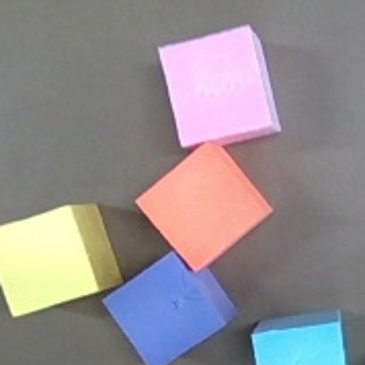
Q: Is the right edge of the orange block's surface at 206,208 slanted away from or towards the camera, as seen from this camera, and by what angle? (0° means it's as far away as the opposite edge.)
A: 12 degrees towards the camera
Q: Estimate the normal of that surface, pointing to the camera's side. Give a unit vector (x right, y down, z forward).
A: (-0.23, -0.01, -0.97)
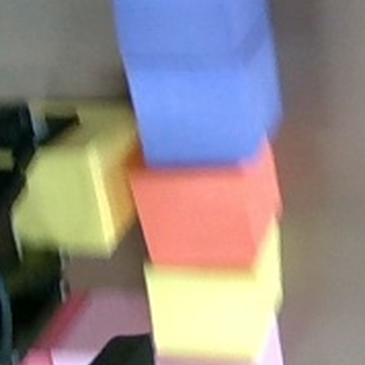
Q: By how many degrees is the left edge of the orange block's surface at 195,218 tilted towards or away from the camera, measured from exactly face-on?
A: 12 degrees away from the camera
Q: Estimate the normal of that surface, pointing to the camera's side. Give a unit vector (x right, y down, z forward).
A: (-0.17, 0.60, -0.78)
